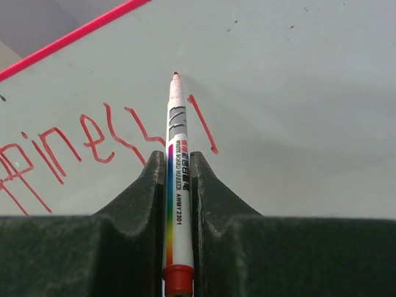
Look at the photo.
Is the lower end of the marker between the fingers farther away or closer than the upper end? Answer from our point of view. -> Closer.
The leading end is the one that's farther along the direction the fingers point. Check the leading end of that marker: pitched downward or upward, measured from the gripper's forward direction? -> Downward.
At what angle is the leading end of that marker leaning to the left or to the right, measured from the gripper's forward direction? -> To the left by 1 deg.
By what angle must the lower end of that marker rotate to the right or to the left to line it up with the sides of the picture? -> Turn it to the left by 1 deg.
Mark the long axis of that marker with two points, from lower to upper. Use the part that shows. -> (180, 296) and (176, 72)
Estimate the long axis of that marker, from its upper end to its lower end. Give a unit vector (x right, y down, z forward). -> (0.06, 0.62, -0.78)
